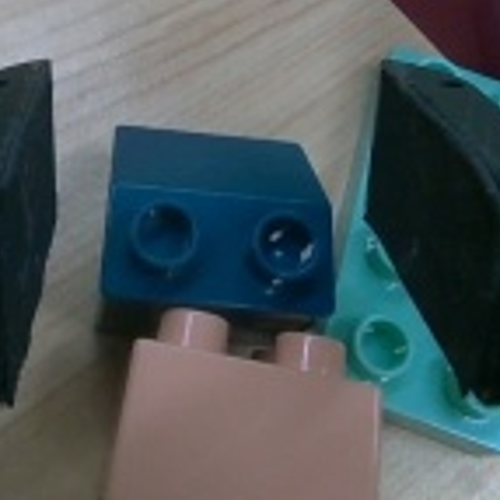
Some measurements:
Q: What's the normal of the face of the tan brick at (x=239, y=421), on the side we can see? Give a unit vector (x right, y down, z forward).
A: (0.22, -0.25, -0.94)
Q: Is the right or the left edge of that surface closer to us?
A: Left.
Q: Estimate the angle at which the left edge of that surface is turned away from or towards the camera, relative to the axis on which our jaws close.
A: Towards by 5 degrees.
